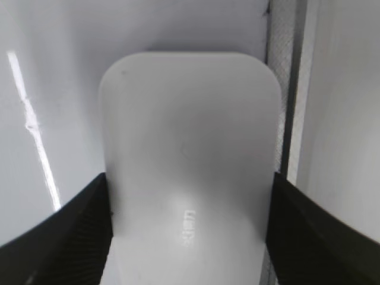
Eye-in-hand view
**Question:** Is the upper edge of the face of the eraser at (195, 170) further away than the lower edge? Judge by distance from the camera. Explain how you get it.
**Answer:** Normal (right, down, forward): [0.06, 0.29, -0.95]
Result: no

